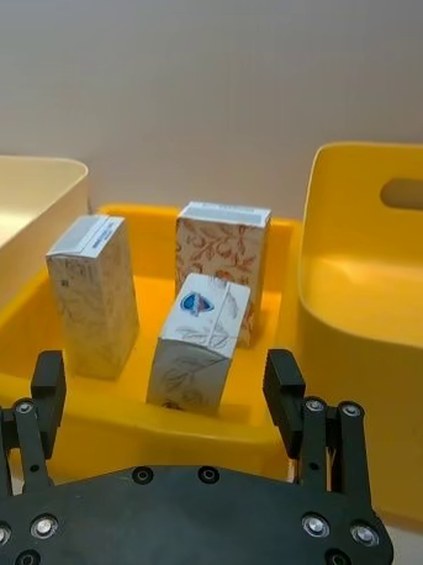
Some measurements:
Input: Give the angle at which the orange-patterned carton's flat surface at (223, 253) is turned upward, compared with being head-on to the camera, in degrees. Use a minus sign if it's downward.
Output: -24
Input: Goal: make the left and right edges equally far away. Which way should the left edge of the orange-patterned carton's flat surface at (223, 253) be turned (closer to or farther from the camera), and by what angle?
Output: Turn it closer to the camera by 13 degrees.
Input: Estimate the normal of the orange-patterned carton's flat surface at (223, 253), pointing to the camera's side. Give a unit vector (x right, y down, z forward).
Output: (-0.22, 0.45, -0.86)
